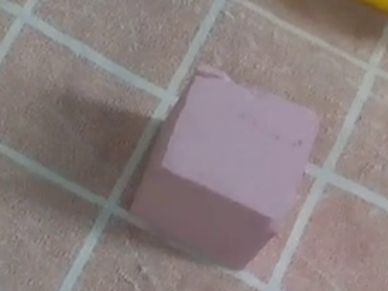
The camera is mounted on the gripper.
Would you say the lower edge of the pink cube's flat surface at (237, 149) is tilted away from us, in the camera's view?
no

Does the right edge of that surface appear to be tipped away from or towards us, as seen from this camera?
away

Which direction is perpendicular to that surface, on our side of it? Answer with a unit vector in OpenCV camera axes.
[0.29, -0.44, -0.85]

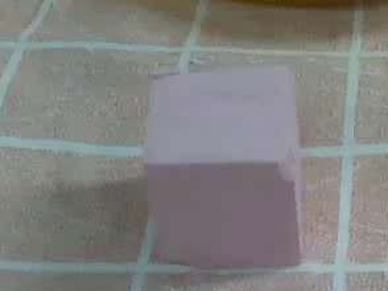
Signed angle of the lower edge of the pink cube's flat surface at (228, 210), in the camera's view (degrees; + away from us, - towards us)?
46

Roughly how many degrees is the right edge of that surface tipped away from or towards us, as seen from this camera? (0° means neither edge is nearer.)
7 degrees towards

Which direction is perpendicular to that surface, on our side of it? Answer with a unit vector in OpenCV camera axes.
[-0.11, 0.67, -0.73]

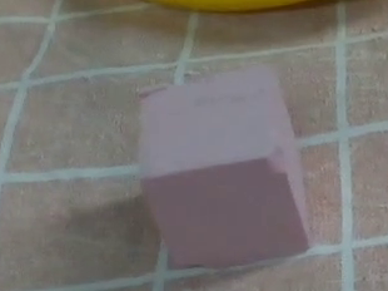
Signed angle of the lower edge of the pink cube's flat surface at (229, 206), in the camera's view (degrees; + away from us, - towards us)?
46

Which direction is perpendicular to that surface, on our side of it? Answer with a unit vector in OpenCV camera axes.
[-0.05, 0.68, -0.73]

